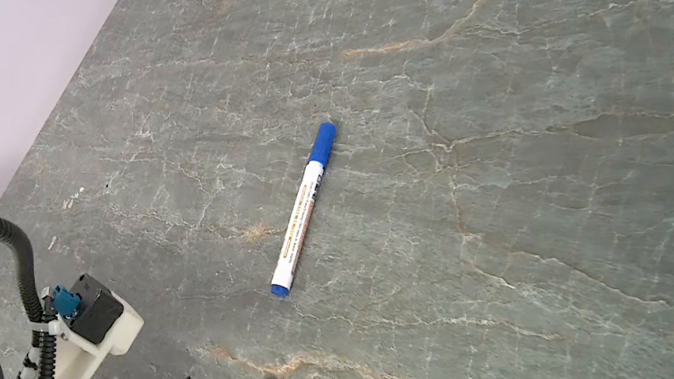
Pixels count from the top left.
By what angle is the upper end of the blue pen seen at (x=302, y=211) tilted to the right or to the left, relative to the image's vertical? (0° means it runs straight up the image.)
To the right by 17 deg
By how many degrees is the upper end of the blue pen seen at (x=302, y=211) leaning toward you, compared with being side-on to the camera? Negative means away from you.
-22
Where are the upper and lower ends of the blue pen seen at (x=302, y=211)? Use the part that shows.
(x=329, y=122) and (x=277, y=296)
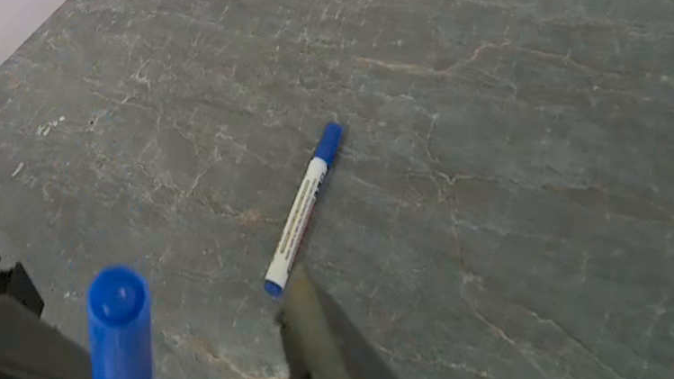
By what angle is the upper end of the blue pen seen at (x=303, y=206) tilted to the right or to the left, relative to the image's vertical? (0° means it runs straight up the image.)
To the right by 21 deg
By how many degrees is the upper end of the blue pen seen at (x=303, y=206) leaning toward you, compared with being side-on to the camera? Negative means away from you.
-23
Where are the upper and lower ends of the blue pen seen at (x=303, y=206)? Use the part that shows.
(x=336, y=123) and (x=269, y=293)
